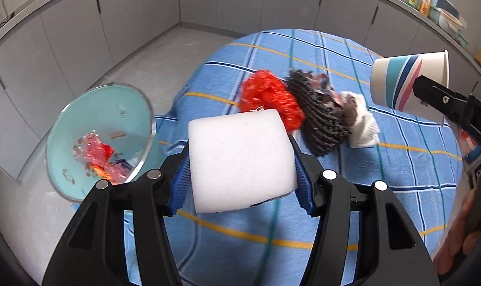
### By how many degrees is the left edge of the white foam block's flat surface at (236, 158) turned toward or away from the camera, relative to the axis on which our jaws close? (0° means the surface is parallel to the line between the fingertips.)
Toward by 4 degrees

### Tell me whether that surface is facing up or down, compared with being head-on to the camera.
Up

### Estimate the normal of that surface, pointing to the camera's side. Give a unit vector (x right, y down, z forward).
[0.08, -0.39, -0.92]

